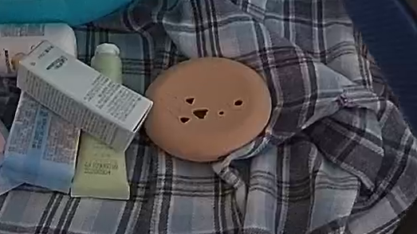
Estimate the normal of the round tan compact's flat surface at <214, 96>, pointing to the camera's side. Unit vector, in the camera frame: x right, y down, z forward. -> (-0.01, -0.53, -0.85)
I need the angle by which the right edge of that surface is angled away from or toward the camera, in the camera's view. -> 0°
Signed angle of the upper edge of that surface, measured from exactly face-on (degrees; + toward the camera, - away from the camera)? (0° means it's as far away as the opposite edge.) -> -35
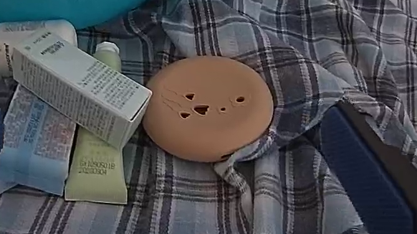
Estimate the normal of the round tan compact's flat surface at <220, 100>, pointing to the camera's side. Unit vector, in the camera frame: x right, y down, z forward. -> (0.03, -0.63, -0.78)
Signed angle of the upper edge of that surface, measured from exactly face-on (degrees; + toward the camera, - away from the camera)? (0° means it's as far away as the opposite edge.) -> -42
